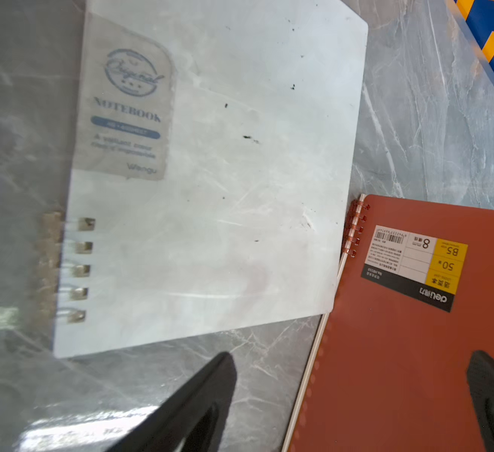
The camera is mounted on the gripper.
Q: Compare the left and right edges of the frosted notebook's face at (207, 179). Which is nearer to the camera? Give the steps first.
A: Normal (right, down, forward): x=0.30, y=0.11, z=-0.95
Result: Left.
